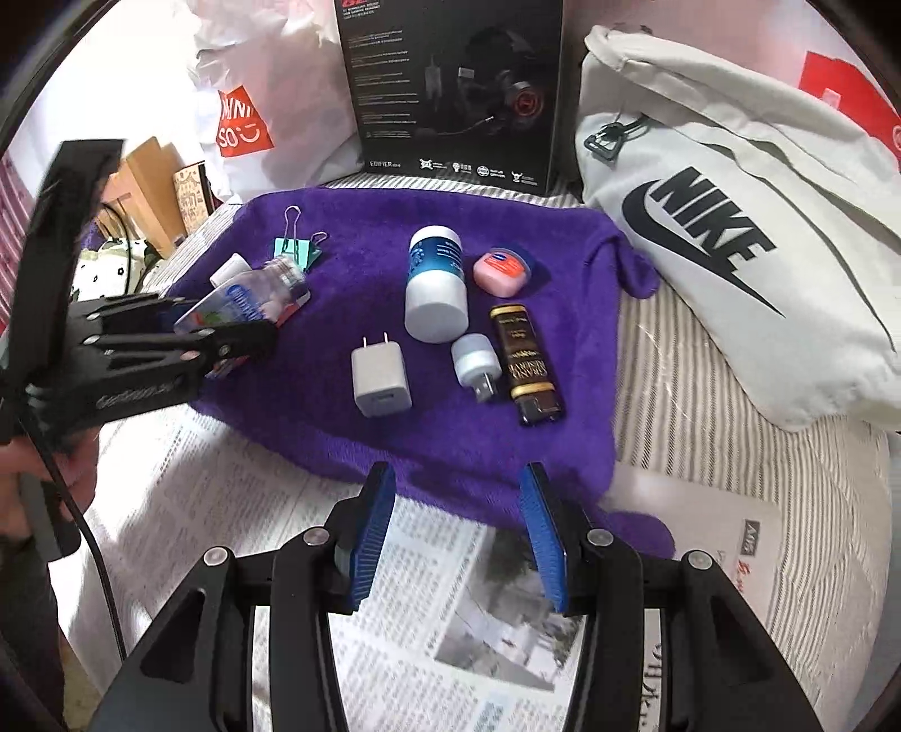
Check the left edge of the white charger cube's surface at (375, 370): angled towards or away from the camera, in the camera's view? away
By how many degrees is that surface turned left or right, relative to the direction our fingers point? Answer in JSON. {"direction": "left", "degrees": 7}
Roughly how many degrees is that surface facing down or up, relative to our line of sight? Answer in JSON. {"direction": "up", "degrees": 32}
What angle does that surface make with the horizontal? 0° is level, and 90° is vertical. 3°
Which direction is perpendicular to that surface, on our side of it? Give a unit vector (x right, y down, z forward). (-0.10, -0.52, -0.85)
